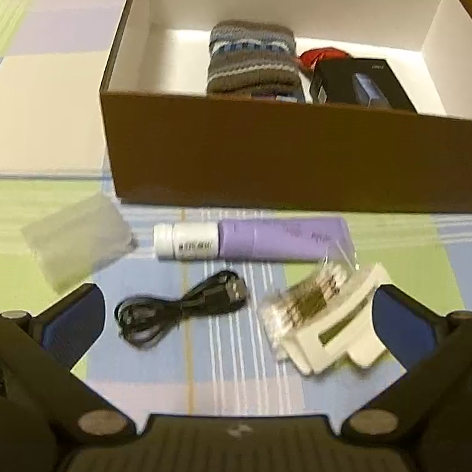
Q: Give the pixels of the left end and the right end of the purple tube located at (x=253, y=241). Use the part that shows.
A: (x=154, y=242) and (x=353, y=237)
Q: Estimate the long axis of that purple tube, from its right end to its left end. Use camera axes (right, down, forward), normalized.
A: x=-0.98, y=0.02, z=-0.21
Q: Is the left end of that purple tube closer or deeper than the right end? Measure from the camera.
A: closer
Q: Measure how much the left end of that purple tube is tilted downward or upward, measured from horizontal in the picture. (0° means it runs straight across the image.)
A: 1 degree down
